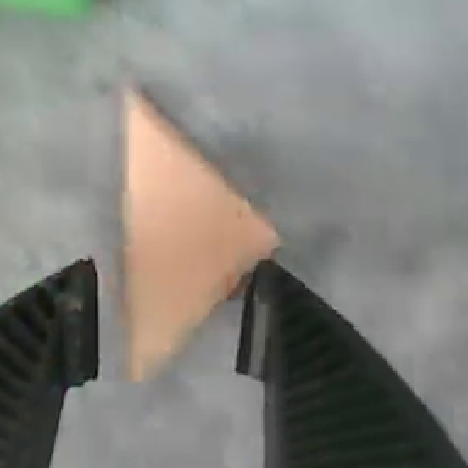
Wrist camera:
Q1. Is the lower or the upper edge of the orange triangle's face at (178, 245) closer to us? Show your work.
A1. Normal (right, down, forward): (0.07, 0.50, -0.86)
Result: Upper.

